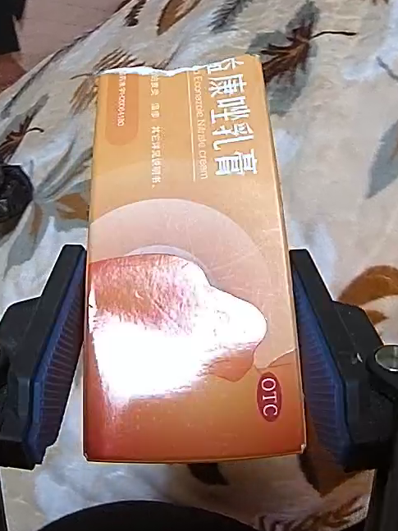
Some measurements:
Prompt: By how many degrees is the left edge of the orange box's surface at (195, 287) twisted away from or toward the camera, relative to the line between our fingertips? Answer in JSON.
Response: {"direction": "away", "degrees": 8}

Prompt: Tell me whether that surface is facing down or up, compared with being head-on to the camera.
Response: up

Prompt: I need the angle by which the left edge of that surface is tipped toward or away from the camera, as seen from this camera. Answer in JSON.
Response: {"direction": "away", "degrees": 7}

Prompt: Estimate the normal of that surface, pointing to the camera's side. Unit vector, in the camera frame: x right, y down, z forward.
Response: (-0.11, -0.24, -0.96)

